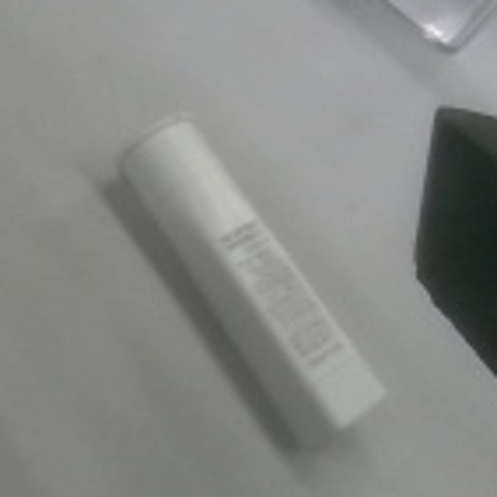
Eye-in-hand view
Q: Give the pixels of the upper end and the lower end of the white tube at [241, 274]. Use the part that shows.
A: [146, 136] and [348, 428]
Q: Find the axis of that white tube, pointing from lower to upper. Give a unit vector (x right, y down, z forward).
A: (-0.57, -0.81, 0.12)
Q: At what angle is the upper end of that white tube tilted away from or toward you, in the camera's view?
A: 6 degrees away from me
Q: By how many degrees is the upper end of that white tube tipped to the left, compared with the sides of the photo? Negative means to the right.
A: 35
